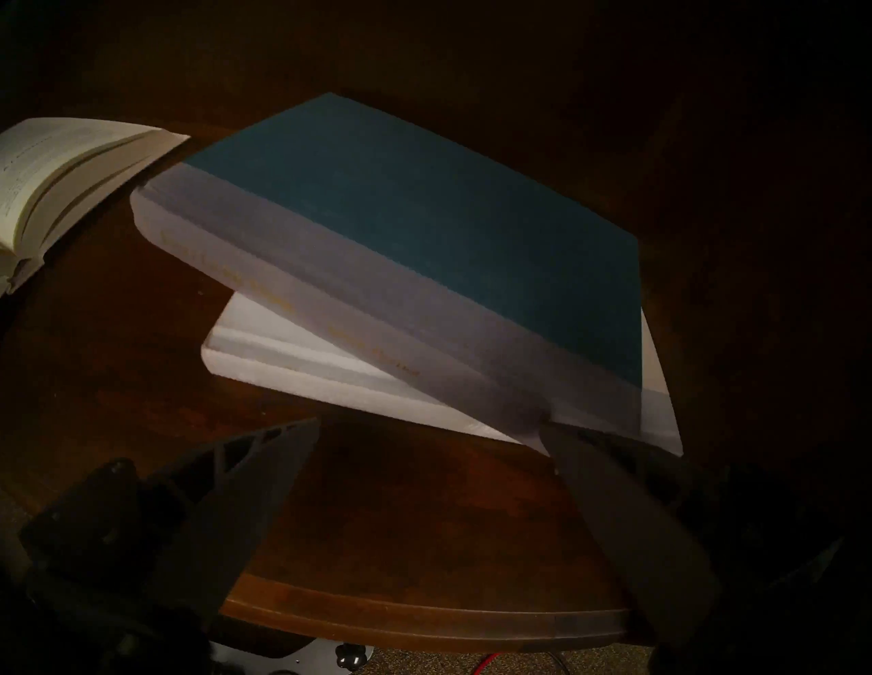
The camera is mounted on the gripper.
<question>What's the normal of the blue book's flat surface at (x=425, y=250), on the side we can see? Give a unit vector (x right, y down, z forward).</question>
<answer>x=0.24, y=-0.52, z=-0.82</answer>
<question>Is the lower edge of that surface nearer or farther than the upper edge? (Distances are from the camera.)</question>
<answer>Nearer</answer>
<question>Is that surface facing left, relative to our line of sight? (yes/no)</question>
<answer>No</answer>
